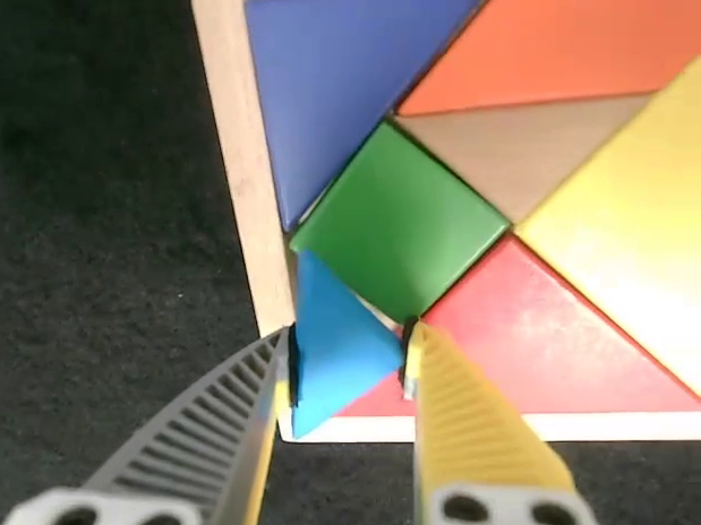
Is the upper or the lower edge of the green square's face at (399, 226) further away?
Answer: the lower edge
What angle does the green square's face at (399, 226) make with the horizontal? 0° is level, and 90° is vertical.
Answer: 1°
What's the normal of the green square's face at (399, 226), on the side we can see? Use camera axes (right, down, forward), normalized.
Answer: (-0.10, 0.43, -0.90)
